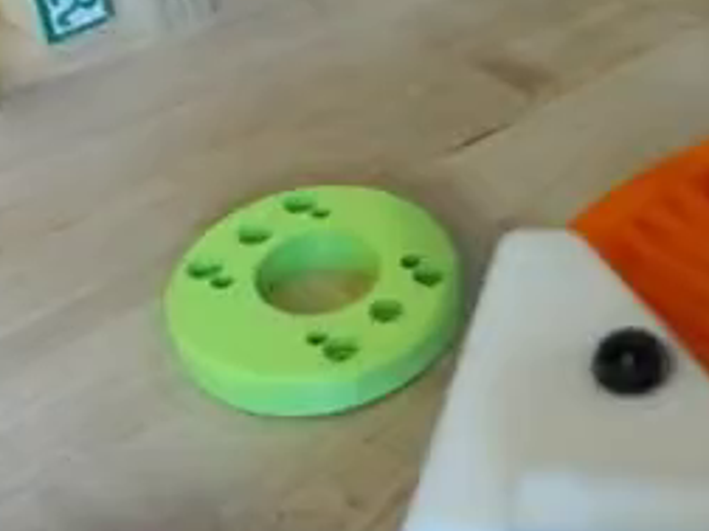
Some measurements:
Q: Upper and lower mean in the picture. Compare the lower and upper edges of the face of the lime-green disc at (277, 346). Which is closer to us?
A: Lower
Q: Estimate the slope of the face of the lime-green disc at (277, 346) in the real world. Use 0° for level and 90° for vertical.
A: 0 degrees
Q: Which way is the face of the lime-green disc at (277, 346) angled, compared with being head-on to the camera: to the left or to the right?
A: Left
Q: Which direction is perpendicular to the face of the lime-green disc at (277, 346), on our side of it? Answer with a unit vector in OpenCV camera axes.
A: x=-0.10, y=-0.70, z=-0.71
